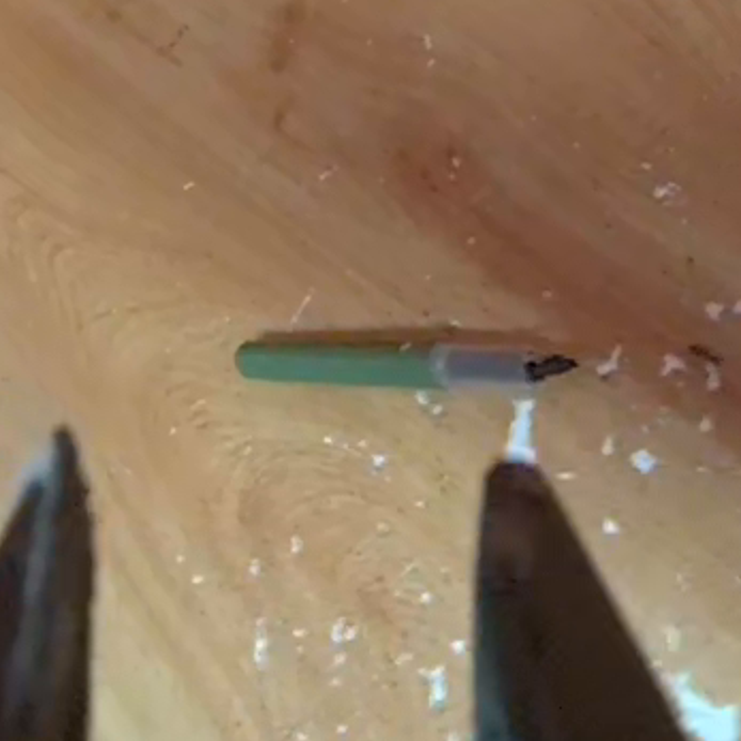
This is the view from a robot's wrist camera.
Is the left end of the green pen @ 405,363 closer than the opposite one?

no

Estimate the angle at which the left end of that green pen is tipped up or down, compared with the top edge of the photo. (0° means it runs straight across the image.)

up by 2°

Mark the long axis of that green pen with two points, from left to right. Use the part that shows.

237,357 and 575,369

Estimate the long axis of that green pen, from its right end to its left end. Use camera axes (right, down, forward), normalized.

(-0.76, -0.02, 0.65)

